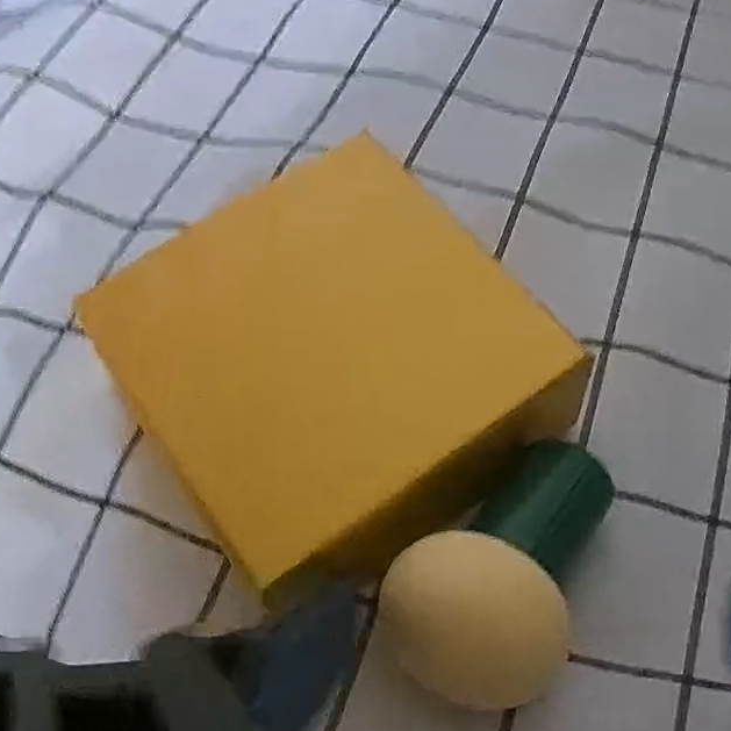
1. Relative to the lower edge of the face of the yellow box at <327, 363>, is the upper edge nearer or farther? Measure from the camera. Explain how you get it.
Normal (right, down, forward): (-0.07, -0.51, -0.85)
Result: farther
